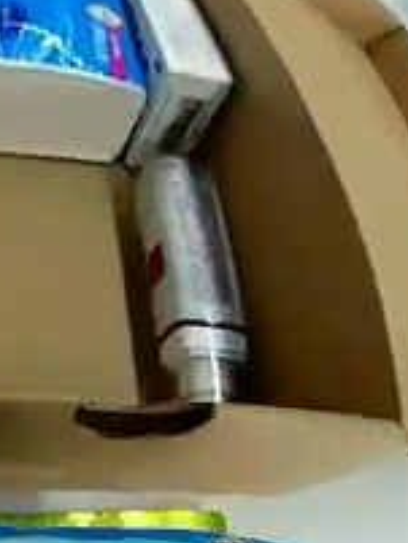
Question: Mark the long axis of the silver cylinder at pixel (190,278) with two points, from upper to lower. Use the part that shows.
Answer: (162,156) and (209,402)

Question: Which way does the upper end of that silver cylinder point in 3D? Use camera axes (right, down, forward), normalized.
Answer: x=-0.14, y=-0.86, z=0.49

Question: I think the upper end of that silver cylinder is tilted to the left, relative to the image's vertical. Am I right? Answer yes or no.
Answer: Yes.

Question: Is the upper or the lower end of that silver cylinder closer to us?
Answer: Lower.

